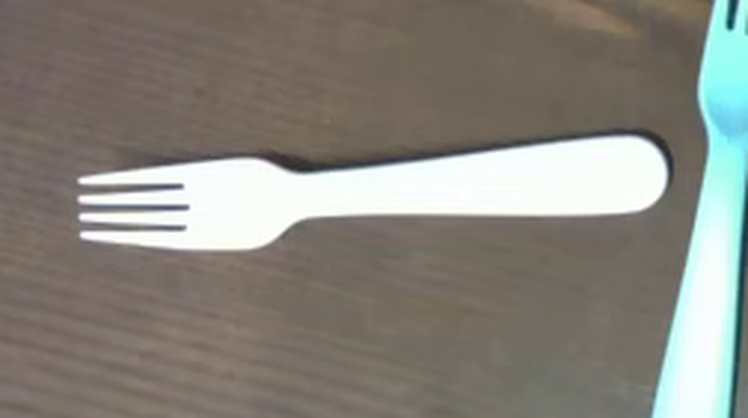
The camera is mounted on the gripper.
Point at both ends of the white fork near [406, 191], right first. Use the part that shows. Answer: [667, 171] and [77, 217]
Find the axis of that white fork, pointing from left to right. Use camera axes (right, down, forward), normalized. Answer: (0.89, -0.10, -0.45)
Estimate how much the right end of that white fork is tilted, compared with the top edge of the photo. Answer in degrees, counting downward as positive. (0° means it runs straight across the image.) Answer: -4
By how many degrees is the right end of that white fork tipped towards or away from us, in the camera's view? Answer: towards by 27 degrees
